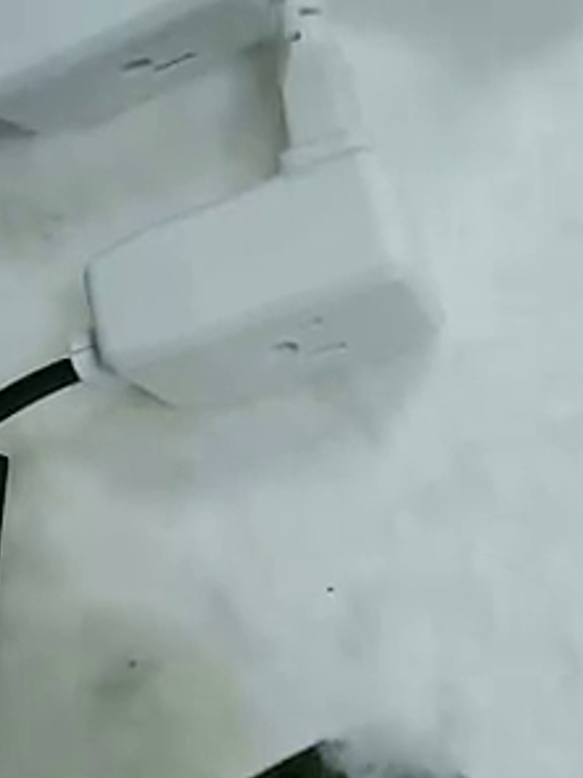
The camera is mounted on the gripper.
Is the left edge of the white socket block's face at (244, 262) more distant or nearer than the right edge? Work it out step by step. Normal (right, down, forward): [-0.29, -0.25, -0.93]
Result: More distant
